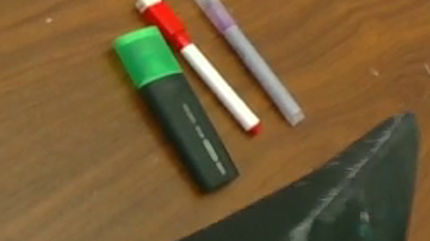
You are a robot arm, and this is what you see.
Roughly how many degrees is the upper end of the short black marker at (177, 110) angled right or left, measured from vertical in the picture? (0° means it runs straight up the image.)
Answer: 30° left
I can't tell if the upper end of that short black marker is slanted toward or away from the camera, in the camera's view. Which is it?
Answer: Away
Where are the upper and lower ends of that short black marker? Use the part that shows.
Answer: (131, 32) and (221, 185)
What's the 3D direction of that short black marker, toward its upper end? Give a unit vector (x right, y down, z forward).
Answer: x=-0.48, y=-0.86, z=0.18
